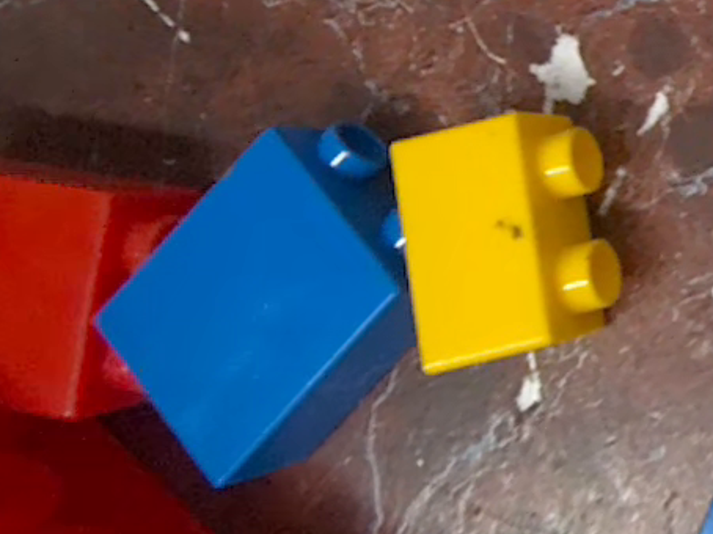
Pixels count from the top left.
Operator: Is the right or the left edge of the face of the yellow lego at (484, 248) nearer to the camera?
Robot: Right.
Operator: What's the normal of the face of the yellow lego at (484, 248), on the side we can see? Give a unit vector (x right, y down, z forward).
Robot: [-0.63, 0.05, -0.78]
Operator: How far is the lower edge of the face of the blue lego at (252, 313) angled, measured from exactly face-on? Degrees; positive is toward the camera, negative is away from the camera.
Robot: -6
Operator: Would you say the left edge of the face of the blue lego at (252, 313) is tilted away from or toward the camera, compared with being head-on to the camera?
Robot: Away.
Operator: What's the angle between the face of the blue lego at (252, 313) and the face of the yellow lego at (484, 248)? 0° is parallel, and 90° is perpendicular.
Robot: 1°.
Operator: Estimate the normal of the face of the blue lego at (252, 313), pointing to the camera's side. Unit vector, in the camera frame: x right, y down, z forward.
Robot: [-0.64, 0.06, -0.76]
